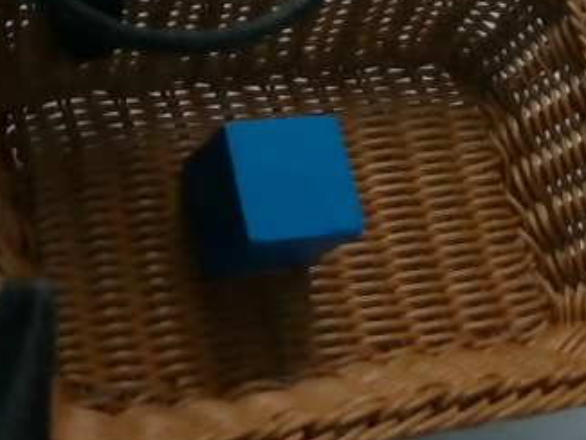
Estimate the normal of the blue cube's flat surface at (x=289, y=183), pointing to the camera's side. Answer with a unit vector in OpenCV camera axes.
x=0.40, y=-0.27, z=-0.87

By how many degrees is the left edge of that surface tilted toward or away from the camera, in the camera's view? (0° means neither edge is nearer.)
toward the camera by 25°

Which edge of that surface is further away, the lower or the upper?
the upper edge

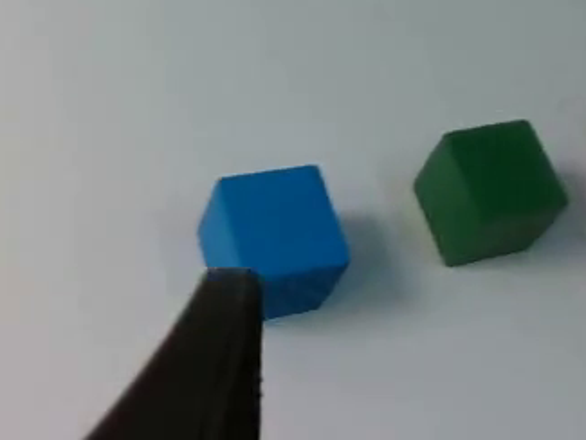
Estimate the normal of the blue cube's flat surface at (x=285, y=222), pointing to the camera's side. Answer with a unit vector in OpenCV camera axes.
x=0.20, y=-0.50, z=-0.84

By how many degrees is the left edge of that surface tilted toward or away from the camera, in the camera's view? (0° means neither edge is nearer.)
toward the camera by 13°

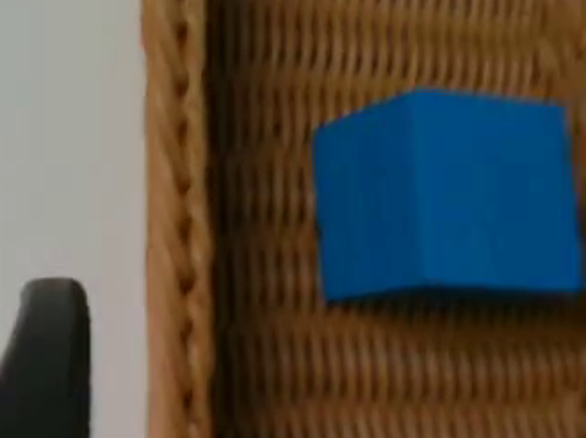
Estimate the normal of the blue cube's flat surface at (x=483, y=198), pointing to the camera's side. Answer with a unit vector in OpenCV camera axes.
x=0.49, y=-0.11, z=-0.87

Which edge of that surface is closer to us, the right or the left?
the left edge

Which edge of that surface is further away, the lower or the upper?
the upper edge

